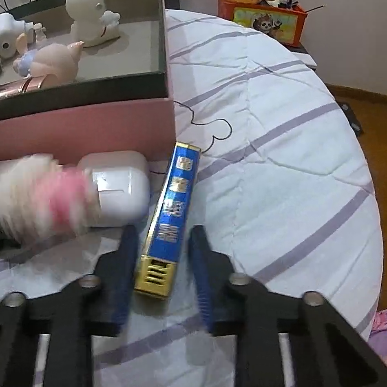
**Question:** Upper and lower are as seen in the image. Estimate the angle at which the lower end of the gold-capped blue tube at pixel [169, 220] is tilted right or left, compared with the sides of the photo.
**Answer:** 15° left

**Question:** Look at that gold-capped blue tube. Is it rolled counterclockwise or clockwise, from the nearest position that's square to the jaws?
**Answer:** clockwise

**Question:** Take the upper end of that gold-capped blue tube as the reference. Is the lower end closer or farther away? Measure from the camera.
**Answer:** closer

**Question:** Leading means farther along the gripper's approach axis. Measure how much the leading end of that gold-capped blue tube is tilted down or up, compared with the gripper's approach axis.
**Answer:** 46° up

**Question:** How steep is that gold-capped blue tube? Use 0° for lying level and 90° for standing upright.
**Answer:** 3°

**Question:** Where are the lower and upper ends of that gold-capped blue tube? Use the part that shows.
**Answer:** [148, 295] and [188, 144]

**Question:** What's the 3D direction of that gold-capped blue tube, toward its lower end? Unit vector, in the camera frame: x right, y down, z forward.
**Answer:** x=-0.20, y=0.88, z=-0.43

